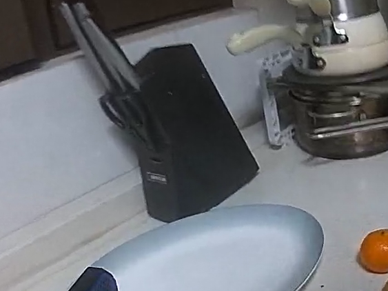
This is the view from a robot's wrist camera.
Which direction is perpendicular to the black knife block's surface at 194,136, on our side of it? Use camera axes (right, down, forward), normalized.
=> (0.65, 0.13, -0.75)
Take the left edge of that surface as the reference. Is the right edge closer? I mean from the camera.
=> No
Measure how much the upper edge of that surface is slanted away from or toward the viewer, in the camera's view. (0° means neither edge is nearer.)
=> 8° toward the viewer
